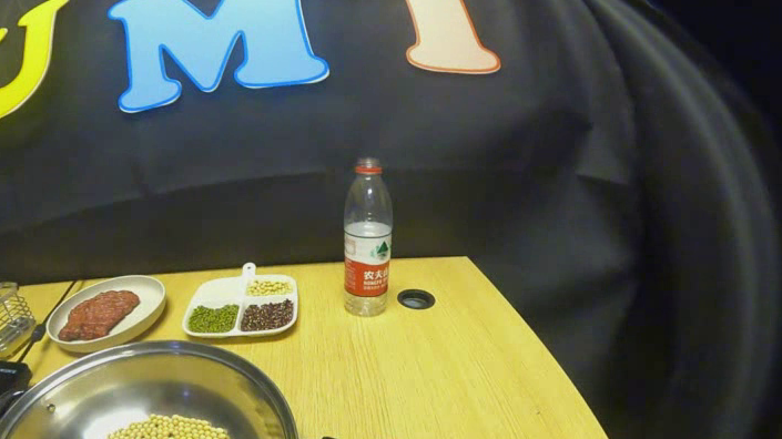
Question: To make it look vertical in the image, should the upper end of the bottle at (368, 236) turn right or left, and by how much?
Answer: turn it left by 1 degree

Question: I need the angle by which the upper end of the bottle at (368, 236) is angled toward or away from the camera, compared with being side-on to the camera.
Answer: toward by 10 degrees

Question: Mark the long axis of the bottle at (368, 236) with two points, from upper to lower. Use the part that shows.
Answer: (367, 158) and (364, 314)

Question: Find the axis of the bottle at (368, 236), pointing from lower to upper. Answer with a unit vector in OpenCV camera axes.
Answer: [0.04, -0.99, -0.10]

